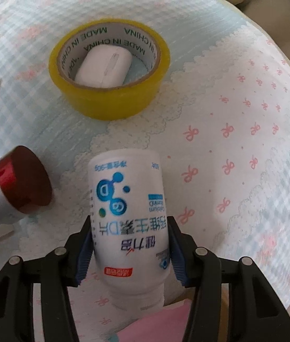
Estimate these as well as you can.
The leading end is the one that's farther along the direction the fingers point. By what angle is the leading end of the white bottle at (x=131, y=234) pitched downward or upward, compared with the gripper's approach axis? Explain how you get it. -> Ends: upper (x=124, y=149); lower (x=138, y=317)
Axis, lower to upper (right, down, forward): (-0.09, -0.98, 0.17)
Fingers: (-0.09, -0.22, 0.97)
Result: upward by 67°
